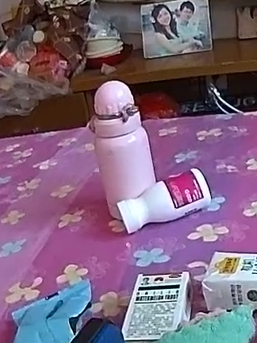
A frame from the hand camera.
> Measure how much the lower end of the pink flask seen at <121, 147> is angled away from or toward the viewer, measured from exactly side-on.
13 degrees away
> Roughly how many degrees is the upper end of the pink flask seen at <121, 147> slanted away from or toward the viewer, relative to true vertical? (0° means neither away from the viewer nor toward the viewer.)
7 degrees away
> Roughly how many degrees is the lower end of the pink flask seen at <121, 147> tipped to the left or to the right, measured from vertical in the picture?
12 degrees right
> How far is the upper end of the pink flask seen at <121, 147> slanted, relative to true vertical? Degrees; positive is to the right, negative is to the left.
0
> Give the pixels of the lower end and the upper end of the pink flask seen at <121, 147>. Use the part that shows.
<137, 213> and <108, 80>
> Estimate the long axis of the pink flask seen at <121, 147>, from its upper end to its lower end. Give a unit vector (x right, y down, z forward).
(0.22, 0.94, 0.26)
